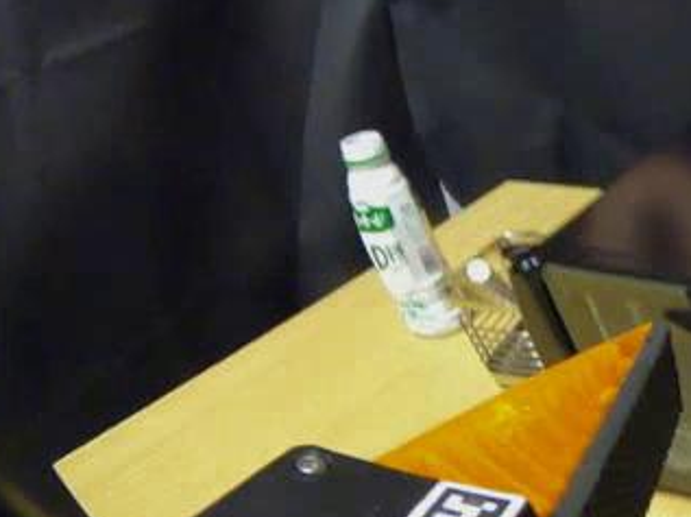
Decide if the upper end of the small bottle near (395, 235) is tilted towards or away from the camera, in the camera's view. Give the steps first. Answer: Ends: upper (359, 132); lower (440, 336)
Axis, lower to upper (right, down, forward): (-0.32, -0.88, -0.36)
Result: towards the camera
